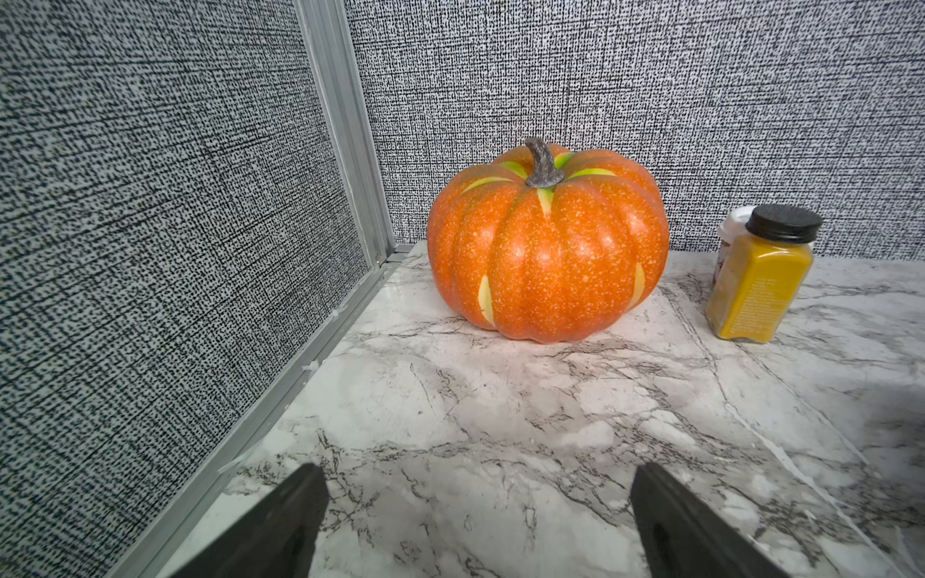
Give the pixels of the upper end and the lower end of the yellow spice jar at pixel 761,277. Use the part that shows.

790,205 and 734,342

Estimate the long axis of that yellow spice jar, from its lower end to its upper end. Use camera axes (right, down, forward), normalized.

x=-0.10, y=-0.86, z=-0.51

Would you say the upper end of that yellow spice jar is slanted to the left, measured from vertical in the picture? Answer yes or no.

no

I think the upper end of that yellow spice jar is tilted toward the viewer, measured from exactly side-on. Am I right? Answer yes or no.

yes

